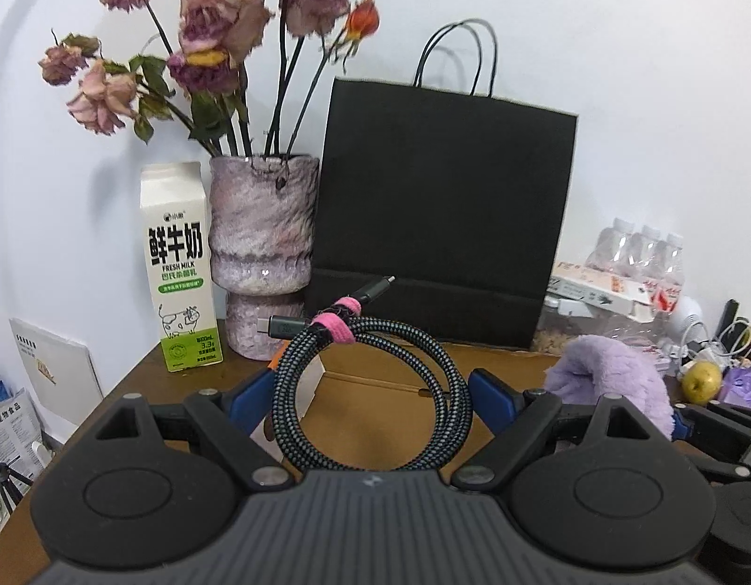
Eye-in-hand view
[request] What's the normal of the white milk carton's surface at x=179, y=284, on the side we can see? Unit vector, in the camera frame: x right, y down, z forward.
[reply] [0.56, 0.36, -0.75]
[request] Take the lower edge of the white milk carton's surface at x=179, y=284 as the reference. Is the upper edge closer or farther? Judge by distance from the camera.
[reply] Closer.
